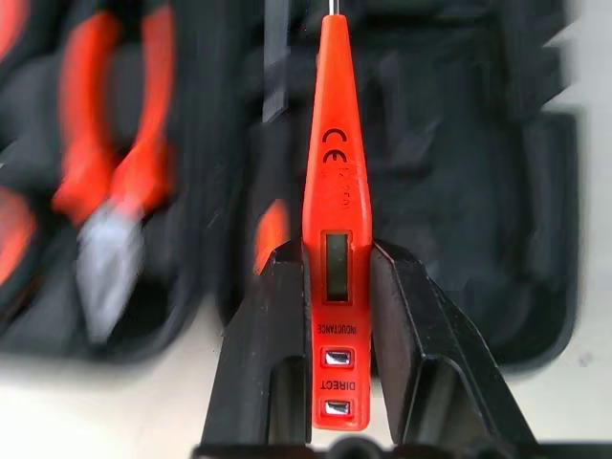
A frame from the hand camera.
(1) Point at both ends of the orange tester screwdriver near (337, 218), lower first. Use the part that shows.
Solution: (343, 430) and (329, 0)
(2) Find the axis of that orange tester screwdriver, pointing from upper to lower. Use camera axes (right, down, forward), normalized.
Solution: (0.03, 1.00, 0.02)
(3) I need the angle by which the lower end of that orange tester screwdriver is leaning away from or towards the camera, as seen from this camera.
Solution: 0°
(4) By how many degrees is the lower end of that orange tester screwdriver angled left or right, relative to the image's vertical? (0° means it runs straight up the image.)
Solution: 2° right
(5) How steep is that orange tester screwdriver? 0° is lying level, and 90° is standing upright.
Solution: 8°
